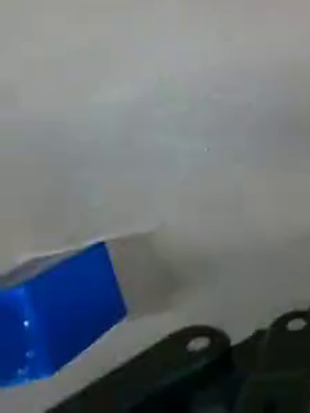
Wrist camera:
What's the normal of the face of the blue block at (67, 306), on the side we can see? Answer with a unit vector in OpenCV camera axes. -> (0.84, -0.31, -0.44)
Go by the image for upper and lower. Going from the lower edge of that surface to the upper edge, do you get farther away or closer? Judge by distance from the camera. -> Farther away
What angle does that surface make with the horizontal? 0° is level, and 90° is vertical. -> 80 deg
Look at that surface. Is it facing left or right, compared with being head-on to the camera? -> Right
